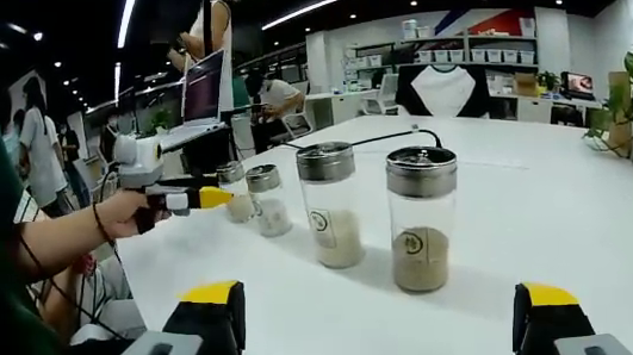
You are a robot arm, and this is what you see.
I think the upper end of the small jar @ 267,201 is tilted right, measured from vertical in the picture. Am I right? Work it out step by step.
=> Ends: upper 259,166; lower 278,235
Result: nope
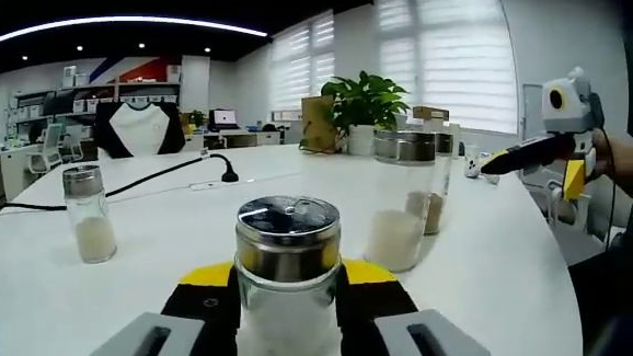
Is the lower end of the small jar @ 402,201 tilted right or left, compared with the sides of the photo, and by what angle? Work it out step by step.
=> Ends: lower 390,270; upper 406,131
Result: 6° left
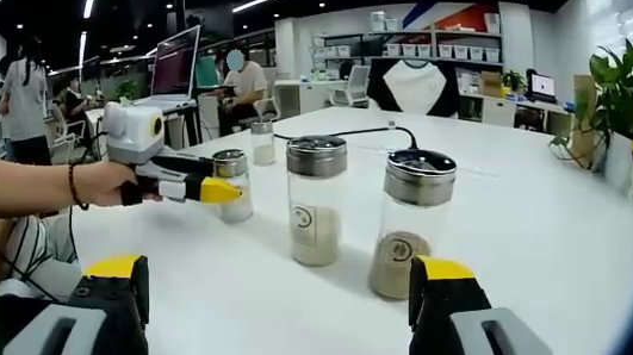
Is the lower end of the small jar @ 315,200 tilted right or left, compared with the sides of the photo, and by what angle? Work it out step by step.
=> Ends: lower 312,265; upper 317,136
Result: 2° left
